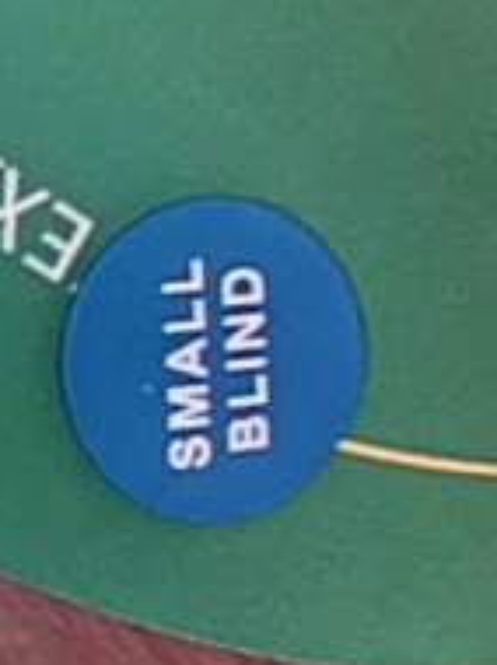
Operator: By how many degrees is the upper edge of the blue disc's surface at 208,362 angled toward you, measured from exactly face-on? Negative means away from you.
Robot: 8
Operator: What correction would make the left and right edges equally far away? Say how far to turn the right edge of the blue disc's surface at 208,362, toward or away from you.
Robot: Turn it 20° toward me.
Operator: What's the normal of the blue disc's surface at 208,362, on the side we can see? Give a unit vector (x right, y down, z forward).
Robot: x=0.37, y=0.11, z=-0.92
